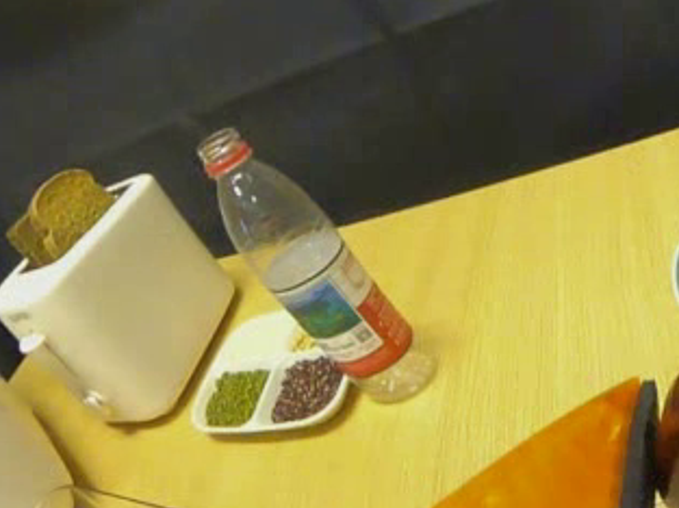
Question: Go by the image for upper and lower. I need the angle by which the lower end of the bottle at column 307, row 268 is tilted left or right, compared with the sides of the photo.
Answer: 38° right

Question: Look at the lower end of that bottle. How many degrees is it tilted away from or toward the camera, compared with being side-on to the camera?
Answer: 16° away

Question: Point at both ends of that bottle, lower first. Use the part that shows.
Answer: column 415, row 394 and column 214, row 133

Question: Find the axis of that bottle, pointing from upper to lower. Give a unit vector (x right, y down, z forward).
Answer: x=0.54, y=0.80, z=0.27

